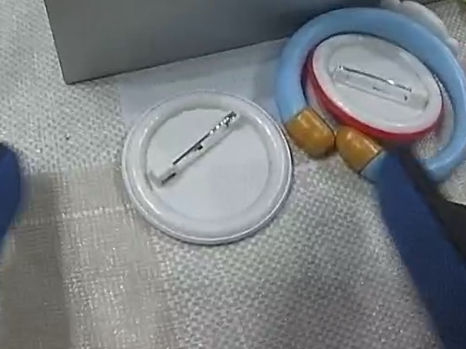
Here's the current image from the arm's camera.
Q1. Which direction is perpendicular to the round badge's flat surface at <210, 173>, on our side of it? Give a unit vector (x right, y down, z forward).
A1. x=0.10, y=-0.41, z=-0.91

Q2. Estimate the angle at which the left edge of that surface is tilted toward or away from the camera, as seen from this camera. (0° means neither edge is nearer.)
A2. toward by 4°

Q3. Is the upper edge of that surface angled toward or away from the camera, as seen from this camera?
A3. away

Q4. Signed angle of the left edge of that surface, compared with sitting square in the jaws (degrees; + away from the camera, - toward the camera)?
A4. -1

